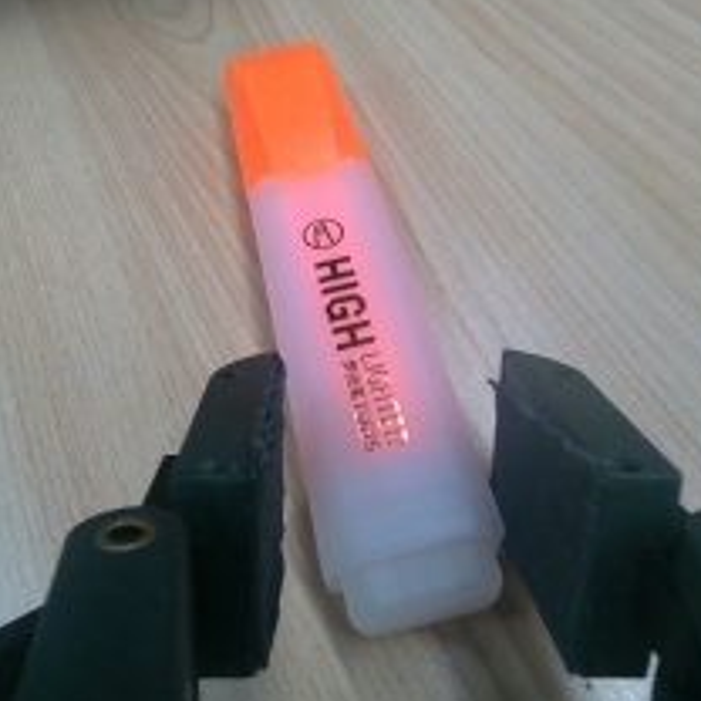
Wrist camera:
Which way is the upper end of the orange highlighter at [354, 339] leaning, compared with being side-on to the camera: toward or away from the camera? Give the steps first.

Ends: upper [271, 51]; lower [434, 620]
Axis, lower to upper (right, down, forward): x=-0.23, y=-0.82, z=0.53
Result: away from the camera

